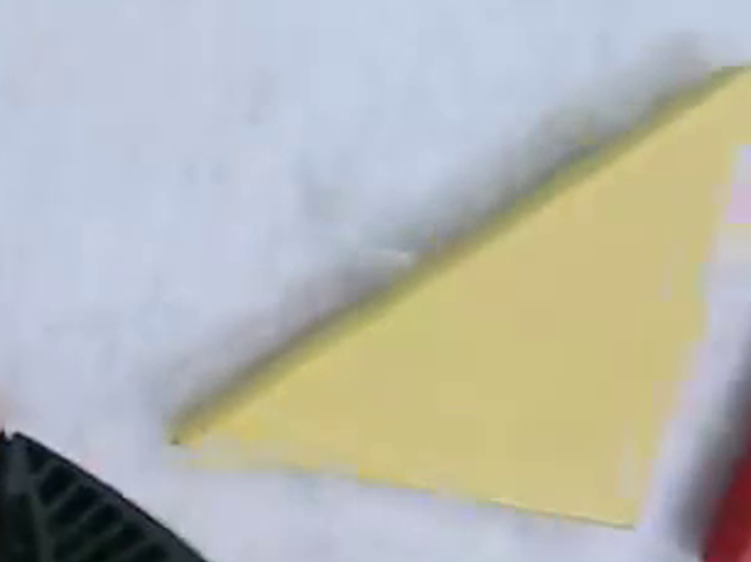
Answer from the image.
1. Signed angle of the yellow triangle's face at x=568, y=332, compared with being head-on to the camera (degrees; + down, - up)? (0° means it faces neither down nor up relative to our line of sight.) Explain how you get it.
Normal (right, down, forward): (0.27, 0.10, -0.96)
Result: 9
